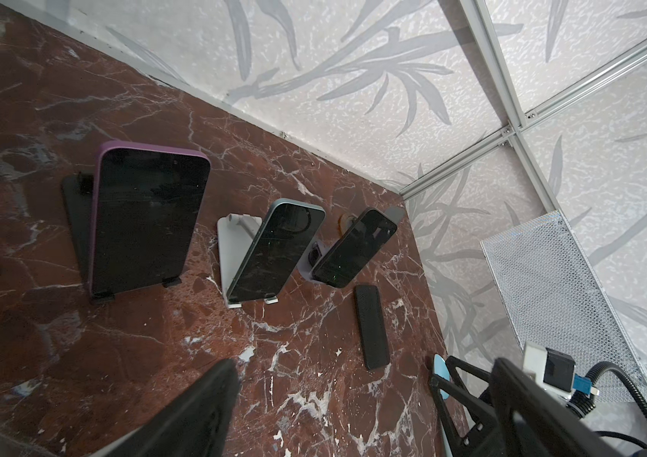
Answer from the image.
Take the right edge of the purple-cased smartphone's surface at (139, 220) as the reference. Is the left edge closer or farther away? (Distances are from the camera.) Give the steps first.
Normal (right, down, forward): [0.58, 0.66, -0.48]
Result: closer

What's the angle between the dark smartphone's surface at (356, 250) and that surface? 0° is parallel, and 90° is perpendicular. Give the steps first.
Normal (right, down, forward): [0.22, 0.59, -0.78]
Other normal: [0.58, 0.66, -0.48]
Result: 27°

